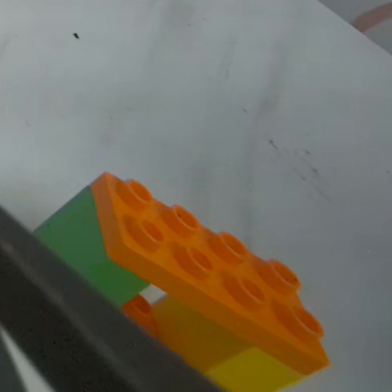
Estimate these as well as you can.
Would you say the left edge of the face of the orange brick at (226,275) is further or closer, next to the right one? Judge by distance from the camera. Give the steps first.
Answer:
Normal (right, down, forward): x=0.63, y=-0.57, z=-0.52
Result: Closer.
